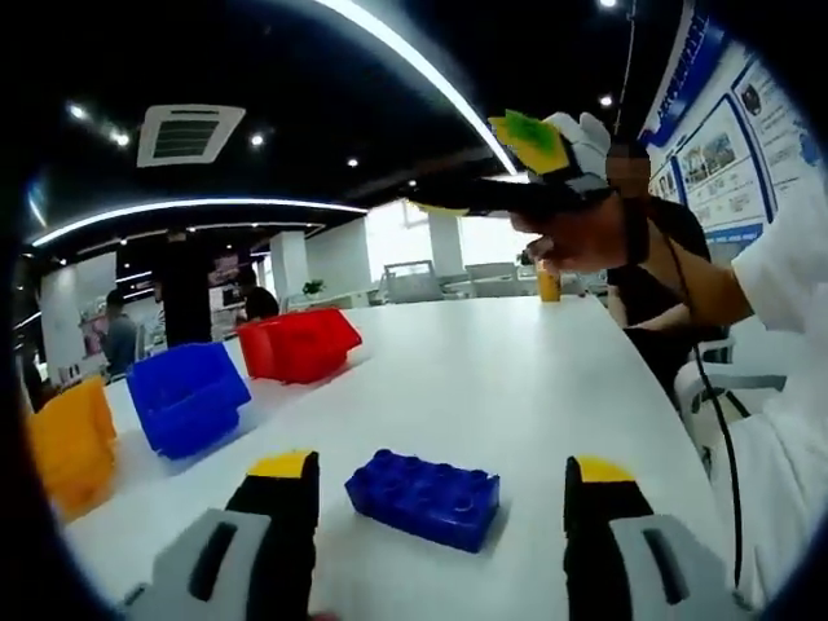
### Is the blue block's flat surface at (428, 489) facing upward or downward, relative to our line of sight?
upward

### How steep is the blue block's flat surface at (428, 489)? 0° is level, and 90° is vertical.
8°

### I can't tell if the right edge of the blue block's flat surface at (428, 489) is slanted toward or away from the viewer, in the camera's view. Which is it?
toward the viewer

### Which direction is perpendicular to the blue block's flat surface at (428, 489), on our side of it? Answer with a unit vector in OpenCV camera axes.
(-0.16, -0.95, -0.26)

